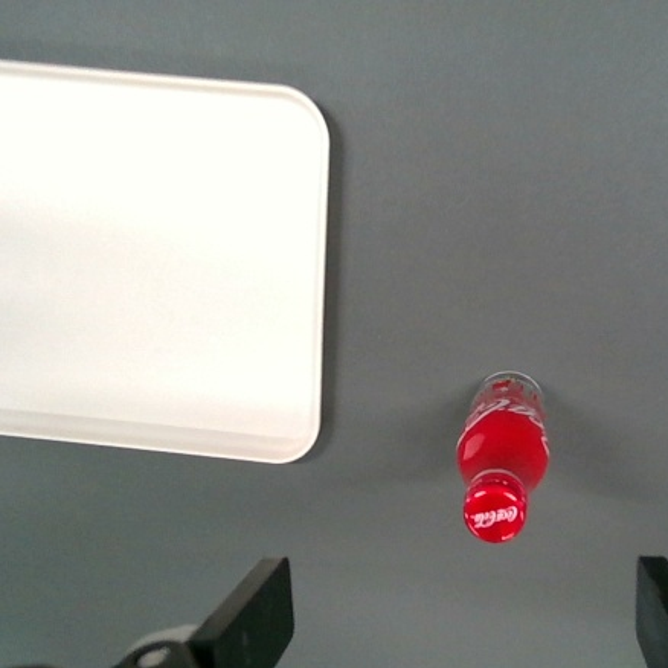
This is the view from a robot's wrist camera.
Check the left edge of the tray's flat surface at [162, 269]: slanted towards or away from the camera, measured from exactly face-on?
away
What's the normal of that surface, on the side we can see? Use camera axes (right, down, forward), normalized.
(-0.29, 0.14, -0.95)
